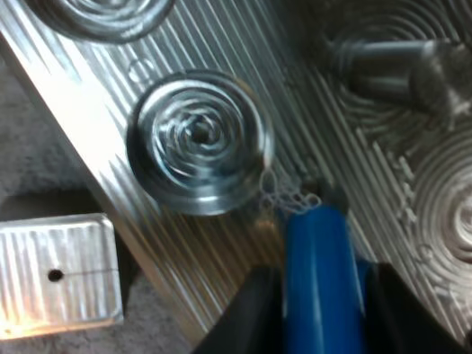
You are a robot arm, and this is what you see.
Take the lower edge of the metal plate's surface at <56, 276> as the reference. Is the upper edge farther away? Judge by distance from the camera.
no
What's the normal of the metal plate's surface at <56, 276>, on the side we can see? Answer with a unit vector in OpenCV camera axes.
x=0.13, y=0.22, z=-0.97
